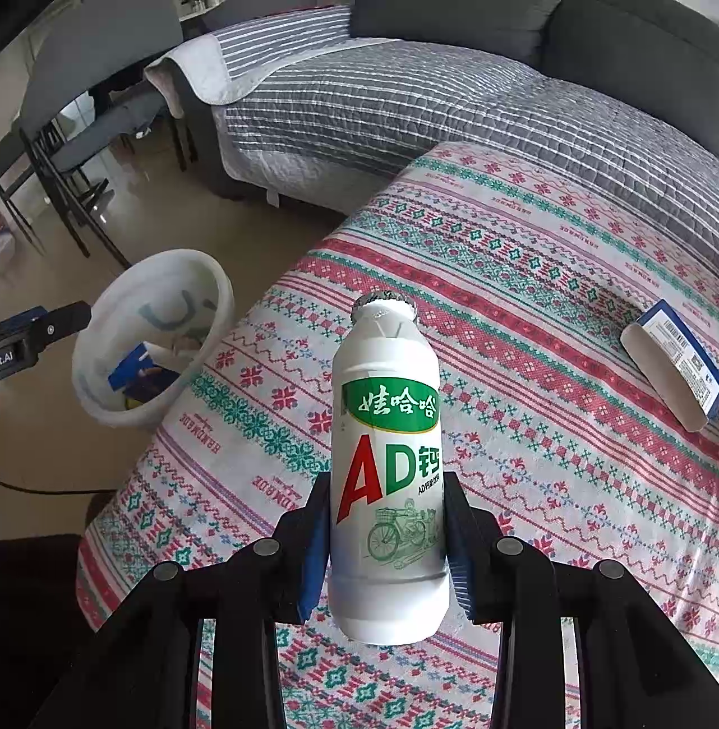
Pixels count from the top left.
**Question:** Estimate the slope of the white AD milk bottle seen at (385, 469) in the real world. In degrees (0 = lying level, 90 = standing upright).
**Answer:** 7 degrees

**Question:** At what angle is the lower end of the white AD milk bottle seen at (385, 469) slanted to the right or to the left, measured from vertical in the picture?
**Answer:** 1 degree right

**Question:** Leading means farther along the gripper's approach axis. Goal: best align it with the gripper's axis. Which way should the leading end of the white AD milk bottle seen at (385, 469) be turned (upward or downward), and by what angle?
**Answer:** turn it 58 degrees down

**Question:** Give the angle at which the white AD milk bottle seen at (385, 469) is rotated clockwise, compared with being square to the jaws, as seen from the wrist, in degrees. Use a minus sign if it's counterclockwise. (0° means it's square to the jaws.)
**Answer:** -1

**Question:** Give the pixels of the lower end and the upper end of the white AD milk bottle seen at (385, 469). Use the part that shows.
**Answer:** (387, 644) and (383, 291)

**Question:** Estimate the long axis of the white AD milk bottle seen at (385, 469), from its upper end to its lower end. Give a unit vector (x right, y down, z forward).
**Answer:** x=-0.01, y=0.93, z=-0.37

